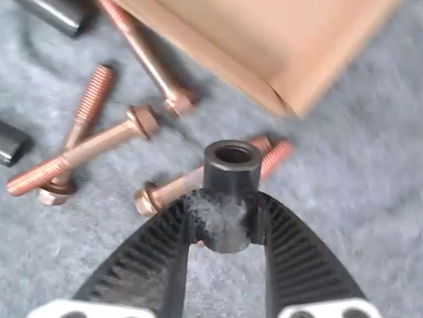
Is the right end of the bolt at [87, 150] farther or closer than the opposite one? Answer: closer
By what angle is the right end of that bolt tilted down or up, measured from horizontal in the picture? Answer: 28 deg up
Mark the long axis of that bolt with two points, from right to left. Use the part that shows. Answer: [155, 114] and [9, 192]
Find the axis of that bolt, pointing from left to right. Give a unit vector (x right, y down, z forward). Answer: [0.88, -0.48, -0.09]
